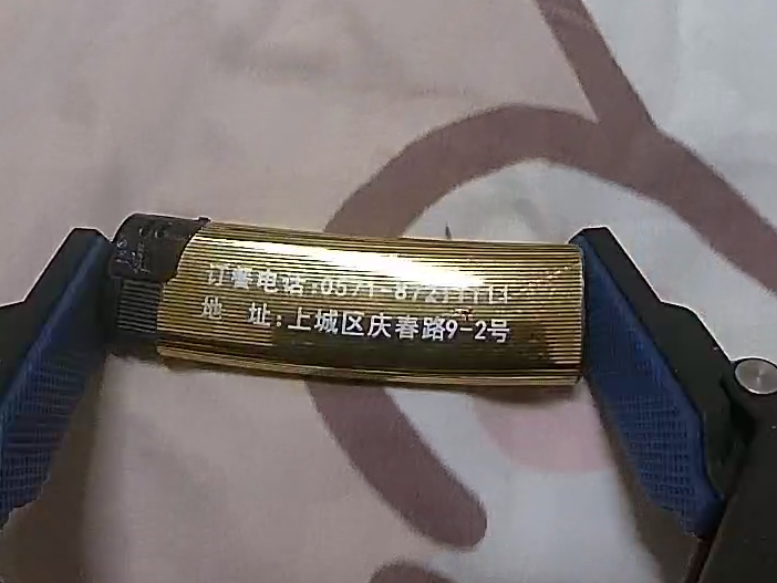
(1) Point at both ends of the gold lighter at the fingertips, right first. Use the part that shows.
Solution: column 587, row 327 and column 107, row 275
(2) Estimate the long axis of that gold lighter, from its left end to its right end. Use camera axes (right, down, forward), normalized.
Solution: [0.99, 0.10, -0.05]
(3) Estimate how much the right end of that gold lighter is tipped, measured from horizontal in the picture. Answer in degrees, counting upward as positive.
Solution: -6
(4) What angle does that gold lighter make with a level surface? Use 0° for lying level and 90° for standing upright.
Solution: 3°
